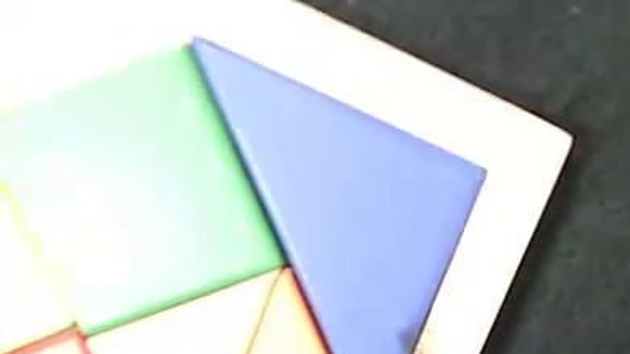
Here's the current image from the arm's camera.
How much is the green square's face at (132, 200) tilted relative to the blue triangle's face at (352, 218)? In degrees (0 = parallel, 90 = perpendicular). 2°.
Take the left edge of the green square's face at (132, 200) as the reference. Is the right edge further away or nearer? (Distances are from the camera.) Nearer.
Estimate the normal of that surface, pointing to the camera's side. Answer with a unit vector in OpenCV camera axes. [-0.22, -0.04, -0.97]
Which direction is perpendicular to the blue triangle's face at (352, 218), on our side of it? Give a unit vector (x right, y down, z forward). [-0.21, -0.02, -0.98]
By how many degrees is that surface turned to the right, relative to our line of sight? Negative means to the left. -9
